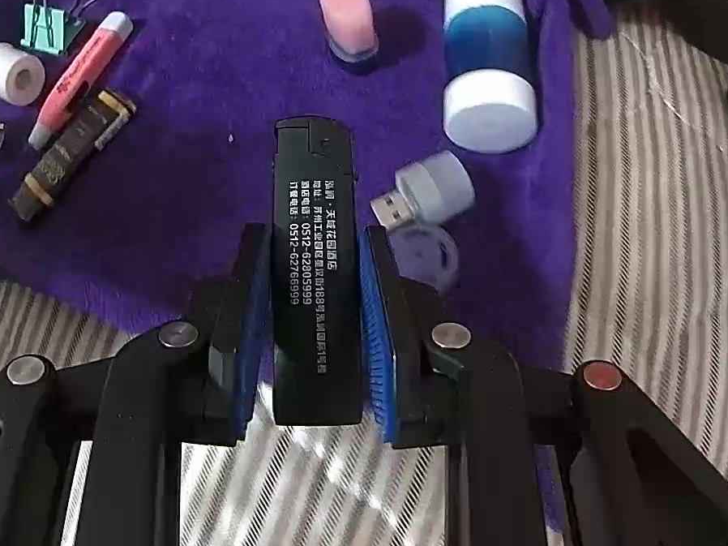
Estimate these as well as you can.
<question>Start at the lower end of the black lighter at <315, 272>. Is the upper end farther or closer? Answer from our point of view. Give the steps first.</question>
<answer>Ends: upper <313, 117>; lower <318, 425>
Axis, lower to upper (right, down, forward): [-0.05, -0.99, 0.16]
Result: farther</answer>
